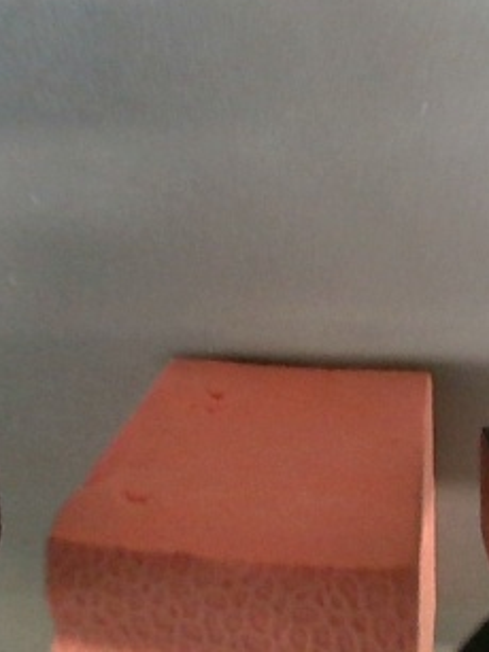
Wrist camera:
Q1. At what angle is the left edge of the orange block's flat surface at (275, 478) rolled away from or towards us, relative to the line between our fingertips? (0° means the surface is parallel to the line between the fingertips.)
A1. 3 degrees away from us.

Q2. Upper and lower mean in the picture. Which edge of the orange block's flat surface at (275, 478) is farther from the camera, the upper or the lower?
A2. The upper edge.

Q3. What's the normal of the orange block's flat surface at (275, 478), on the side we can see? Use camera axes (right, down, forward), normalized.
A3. [-0.09, -0.90, -0.43]

